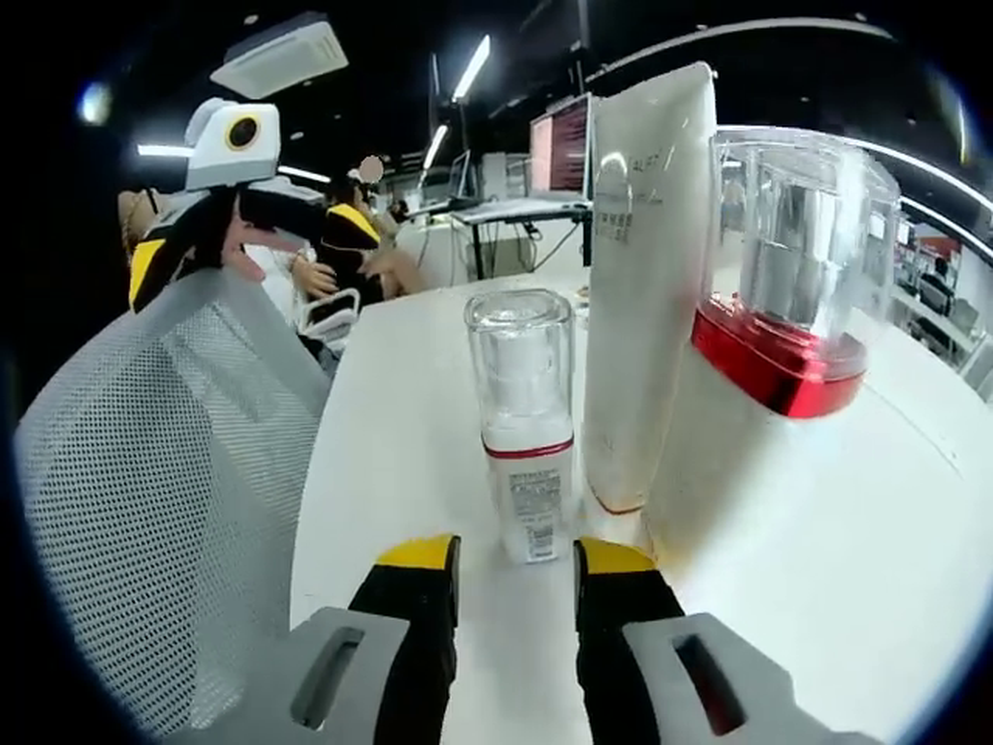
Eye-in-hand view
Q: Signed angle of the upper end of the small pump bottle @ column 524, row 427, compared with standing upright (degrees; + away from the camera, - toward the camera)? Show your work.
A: Ends: upper column 513, row 289; lower column 534, row 563
Axis, lower to upper (right, down, forward): x=-0.10, y=-0.89, z=-0.44
Up: x=-0.10, y=-0.85, z=-0.51
Result: 5
